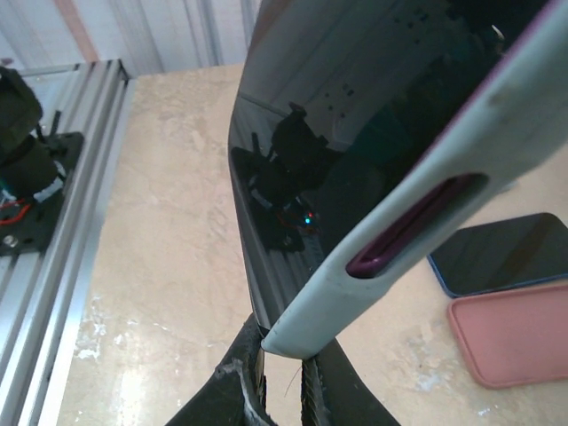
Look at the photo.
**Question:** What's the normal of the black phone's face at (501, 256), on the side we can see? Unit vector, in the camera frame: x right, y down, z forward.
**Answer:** [-0.07, -0.61, -0.79]

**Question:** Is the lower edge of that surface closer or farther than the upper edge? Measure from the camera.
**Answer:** Closer.

